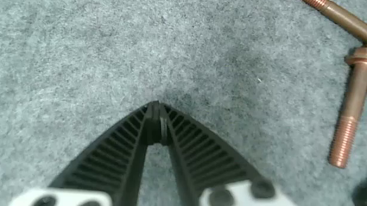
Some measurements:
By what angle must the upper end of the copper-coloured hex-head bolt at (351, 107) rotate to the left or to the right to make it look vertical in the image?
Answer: Turn it 13 degrees left.
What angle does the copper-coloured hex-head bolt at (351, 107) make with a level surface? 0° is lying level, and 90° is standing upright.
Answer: 3 degrees.
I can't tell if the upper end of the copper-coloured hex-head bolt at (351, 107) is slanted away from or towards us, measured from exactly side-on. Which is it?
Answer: Away.
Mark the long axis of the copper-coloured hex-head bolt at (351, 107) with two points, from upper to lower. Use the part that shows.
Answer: (365, 47) and (337, 167)
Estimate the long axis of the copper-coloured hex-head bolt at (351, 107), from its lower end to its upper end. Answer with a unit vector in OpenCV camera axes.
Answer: x=0.36, y=-0.93, z=0.11
